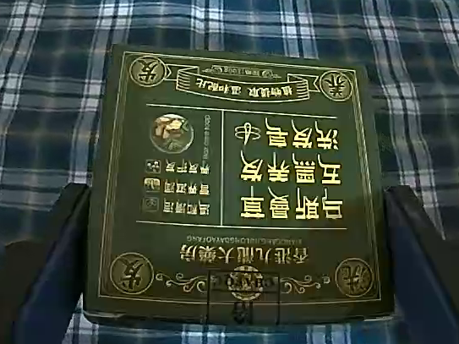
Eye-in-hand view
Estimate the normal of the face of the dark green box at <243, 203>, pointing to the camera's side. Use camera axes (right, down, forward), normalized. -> (0.16, -0.35, -0.92)
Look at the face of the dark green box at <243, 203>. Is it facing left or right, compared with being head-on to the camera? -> right
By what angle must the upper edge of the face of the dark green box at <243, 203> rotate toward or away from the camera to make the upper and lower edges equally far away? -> turn it toward the camera by 17°
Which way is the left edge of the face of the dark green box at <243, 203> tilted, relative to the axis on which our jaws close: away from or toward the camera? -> toward the camera
